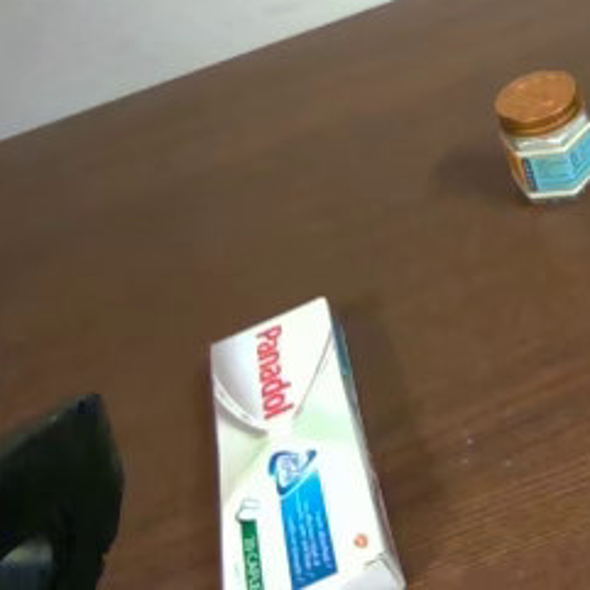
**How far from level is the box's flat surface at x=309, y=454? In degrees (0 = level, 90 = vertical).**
1°.

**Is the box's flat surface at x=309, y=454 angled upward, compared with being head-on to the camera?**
Yep.

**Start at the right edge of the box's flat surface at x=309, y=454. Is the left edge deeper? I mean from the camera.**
Yep.

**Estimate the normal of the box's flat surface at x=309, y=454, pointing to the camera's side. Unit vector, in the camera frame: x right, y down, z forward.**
(-0.42, -0.67, -0.61)

